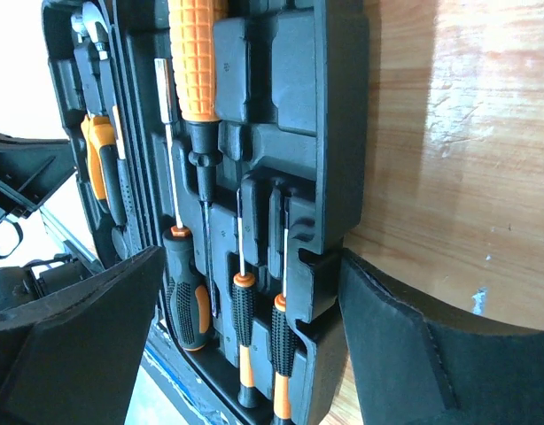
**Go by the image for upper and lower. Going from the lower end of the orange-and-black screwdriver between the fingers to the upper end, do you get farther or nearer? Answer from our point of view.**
nearer

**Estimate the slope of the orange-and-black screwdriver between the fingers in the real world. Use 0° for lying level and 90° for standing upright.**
1 degree

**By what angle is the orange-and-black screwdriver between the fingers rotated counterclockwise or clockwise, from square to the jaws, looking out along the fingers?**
counterclockwise by 1 degree

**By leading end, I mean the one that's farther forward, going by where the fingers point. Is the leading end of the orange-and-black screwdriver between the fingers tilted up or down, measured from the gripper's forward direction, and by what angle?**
up by 63 degrees

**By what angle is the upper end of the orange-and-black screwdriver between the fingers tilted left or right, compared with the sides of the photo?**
left by 2 degrees

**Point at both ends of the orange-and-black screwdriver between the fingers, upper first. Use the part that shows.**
x=239, y=189 and x=246, y=408

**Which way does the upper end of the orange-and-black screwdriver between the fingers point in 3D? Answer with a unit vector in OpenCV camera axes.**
x=0.01, y=-0.92, z=-0.39

